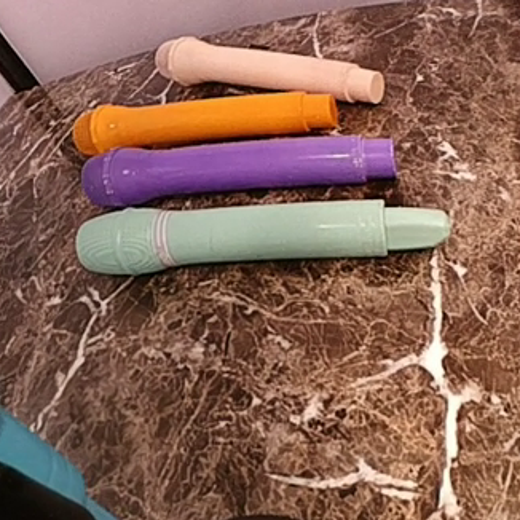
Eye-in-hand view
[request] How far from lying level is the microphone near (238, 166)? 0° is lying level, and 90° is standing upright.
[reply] 3 degrees
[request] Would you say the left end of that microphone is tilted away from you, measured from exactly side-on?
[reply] yes
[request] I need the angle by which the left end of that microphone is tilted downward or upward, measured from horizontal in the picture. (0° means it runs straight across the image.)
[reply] 5 degrees downward
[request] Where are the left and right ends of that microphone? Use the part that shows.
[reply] (82, 185) and (395, 158)
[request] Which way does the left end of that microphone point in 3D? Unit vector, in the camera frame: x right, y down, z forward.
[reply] [-0.95, 0.01, 0.32]
